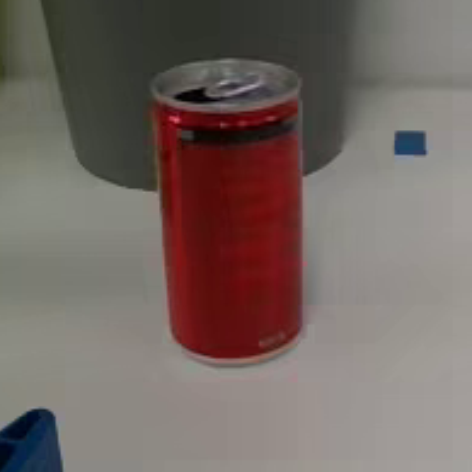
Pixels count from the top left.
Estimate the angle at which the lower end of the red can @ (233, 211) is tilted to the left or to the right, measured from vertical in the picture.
to the right by 4 deg

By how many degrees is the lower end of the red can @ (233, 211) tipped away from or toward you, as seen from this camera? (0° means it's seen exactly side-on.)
away from me by 25 deg

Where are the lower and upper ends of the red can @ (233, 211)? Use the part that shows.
(244, 362) and (223, 62)

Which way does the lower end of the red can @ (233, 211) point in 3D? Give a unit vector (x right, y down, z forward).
(0.07, 0.90, 0.44)

